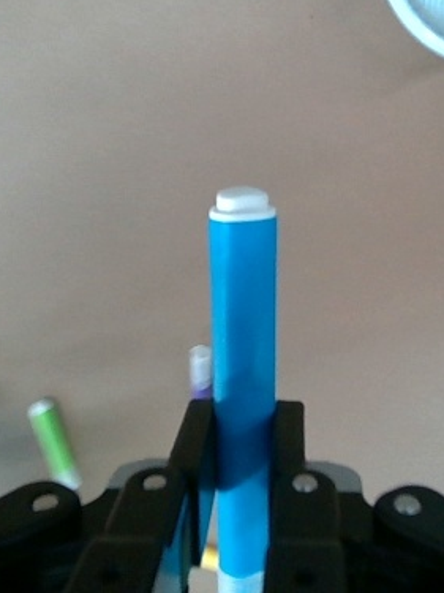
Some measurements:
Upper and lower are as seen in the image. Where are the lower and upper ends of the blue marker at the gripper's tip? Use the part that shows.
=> [243, 592] and [245, 187]
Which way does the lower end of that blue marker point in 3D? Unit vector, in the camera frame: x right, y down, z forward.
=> (0.01, 0.93, 0.36)
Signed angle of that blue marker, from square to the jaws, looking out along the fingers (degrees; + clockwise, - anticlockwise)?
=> 2
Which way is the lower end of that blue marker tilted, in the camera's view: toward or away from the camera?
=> Away from the camera
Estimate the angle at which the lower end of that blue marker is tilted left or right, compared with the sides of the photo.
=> 0°
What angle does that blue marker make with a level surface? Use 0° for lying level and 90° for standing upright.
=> 19°
